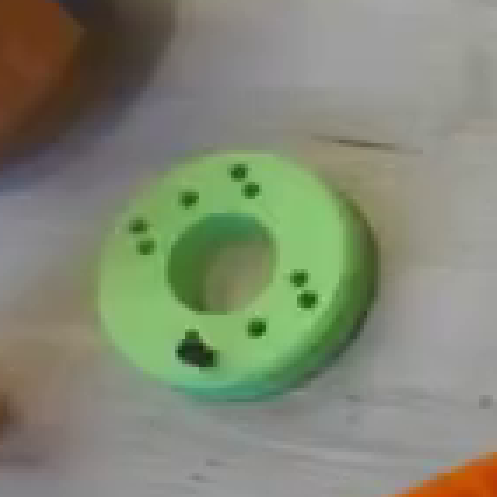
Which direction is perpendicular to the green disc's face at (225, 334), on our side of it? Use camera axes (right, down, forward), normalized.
x=-0.43, y=-0.40, z=-0.81
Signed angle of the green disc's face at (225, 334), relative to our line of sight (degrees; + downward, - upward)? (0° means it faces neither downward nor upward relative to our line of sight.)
-23
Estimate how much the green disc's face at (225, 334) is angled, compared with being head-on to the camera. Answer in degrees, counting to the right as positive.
-28
